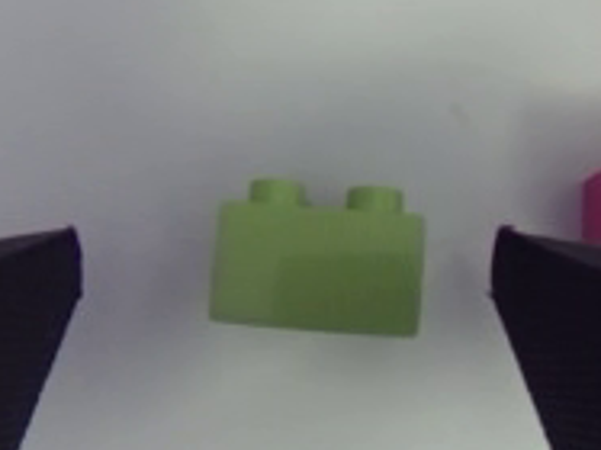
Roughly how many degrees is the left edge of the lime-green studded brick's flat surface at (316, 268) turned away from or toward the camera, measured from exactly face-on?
3° away from the camera.
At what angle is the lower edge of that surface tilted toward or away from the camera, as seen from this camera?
3° toward the camera.
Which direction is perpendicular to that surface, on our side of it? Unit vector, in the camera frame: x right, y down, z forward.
x=-0.07, y=-0.11, z=-0.99
